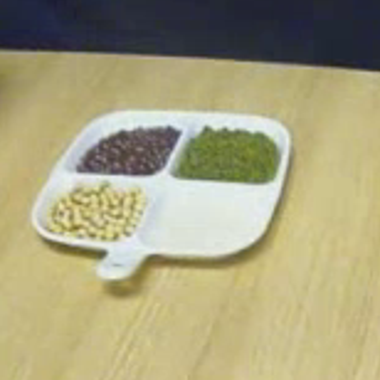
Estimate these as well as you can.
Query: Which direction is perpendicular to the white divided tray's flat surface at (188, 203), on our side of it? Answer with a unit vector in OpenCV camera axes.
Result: (-0.12, -0.78, -0.62)
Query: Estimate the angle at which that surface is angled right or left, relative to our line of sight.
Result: left by 11°
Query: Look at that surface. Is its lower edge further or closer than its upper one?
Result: closer
